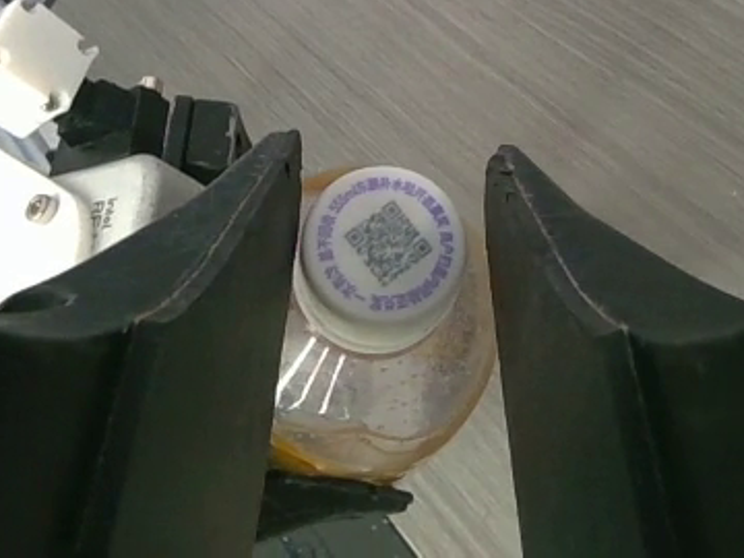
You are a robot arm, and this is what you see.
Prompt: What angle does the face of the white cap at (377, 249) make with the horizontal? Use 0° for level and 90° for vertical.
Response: 38°

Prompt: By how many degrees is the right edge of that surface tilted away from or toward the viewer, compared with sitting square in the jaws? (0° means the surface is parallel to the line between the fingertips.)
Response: 6° away from the viewer

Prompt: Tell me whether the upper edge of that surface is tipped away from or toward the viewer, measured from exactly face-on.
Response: Away from the viewer

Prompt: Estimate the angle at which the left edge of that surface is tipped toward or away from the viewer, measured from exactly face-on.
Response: 5° toward the viewer

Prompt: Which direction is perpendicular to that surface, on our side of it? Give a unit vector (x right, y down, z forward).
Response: (0.08, -0.23, -0.97)

